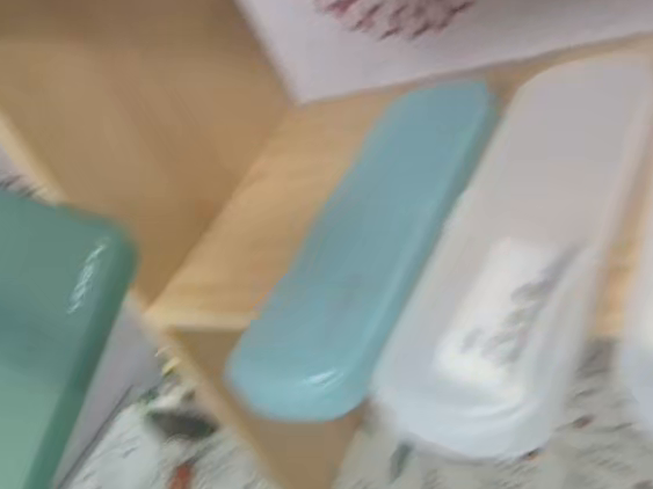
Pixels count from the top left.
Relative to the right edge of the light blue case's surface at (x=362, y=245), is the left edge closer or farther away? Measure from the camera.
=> farther away
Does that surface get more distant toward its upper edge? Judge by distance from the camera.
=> yes
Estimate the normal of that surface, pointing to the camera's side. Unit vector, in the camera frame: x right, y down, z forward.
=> [-0.46, -0.72, -0.52]
